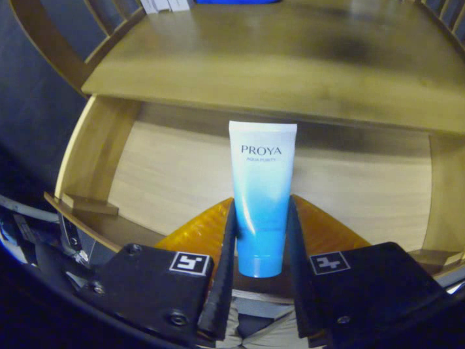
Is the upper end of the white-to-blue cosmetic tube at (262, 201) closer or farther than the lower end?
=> closer
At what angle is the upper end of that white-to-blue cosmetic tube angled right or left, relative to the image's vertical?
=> 2 deg right
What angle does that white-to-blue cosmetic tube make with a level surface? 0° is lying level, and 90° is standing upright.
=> 26 deg
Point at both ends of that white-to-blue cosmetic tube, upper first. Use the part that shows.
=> (264, 122) and (260, 278)
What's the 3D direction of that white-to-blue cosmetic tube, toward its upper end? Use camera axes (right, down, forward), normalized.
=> [0.01, -0.97, -0.26]
